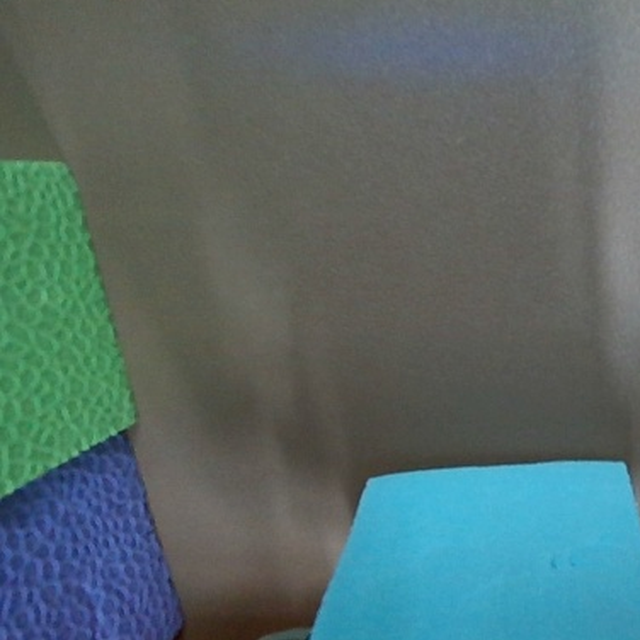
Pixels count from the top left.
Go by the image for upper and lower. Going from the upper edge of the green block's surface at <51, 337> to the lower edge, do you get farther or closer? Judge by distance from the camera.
Closer
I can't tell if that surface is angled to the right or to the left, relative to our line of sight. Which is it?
To the right
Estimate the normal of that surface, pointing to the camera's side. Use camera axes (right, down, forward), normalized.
[0.92, -0.10, -0.37]
